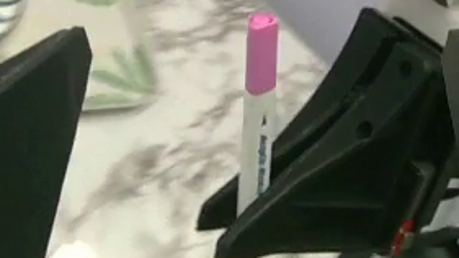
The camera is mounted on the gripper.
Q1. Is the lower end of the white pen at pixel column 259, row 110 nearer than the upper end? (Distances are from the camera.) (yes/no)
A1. no

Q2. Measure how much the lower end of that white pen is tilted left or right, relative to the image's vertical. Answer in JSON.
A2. {"direction": "left", "degrees": 4}

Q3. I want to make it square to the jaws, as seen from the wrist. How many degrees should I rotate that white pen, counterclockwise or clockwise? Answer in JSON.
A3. {"turn": "counterclockwise", "degrees": 6}

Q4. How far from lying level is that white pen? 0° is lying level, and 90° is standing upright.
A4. 61°

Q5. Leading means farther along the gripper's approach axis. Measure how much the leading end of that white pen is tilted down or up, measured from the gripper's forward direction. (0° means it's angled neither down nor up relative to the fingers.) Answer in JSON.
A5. {"direction": "up", "degrees": 64}

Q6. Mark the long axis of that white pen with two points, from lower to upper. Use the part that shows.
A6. column 252, row 213 and column 266, row 13

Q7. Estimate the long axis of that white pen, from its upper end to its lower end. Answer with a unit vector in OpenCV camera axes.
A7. [-0.03, 0.78, 0.63]

